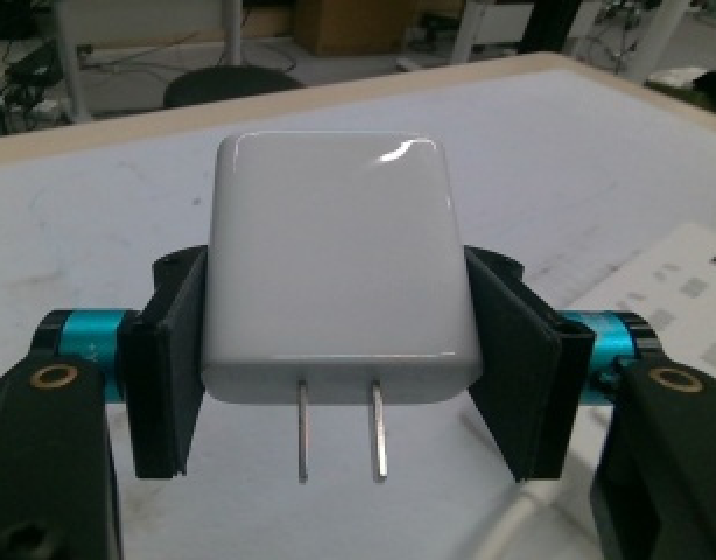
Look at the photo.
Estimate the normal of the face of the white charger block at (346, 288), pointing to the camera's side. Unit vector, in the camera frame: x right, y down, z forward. (0.12, -0.46, -0.88)
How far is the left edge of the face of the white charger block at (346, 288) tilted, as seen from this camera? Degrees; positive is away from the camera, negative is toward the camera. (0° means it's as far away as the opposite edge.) -7
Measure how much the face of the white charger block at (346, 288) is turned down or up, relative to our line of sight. up by 27°
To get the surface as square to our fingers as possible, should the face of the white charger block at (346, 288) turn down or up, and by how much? turn it down by 45°
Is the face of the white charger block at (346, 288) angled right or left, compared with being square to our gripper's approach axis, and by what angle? 0°
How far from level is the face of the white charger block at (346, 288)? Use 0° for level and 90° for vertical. 21°
